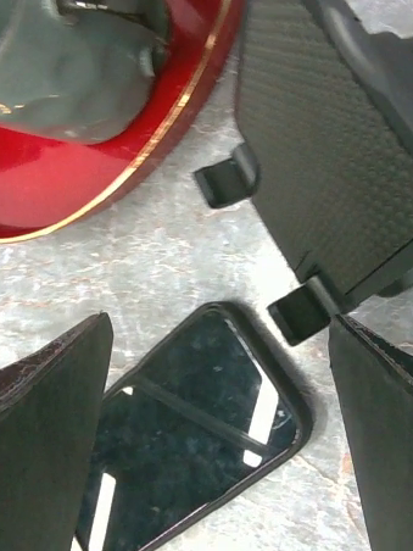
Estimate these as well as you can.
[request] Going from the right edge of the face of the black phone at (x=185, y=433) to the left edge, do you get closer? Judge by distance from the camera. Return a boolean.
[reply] false
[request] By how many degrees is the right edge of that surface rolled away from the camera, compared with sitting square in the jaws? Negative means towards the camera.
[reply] -28
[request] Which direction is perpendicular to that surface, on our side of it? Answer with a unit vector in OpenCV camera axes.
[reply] x=-0.50, y=0.03, z=-0.86
